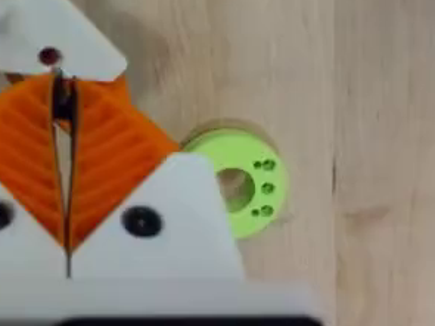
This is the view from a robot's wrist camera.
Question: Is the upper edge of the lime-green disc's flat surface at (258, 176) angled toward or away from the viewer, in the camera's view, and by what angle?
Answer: 25 deg toward the viewer

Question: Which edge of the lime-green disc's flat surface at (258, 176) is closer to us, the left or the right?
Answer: the left edge

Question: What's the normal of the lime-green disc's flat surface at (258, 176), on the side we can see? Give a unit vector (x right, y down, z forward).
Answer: x=0.29, y=0.38, z=-0.88

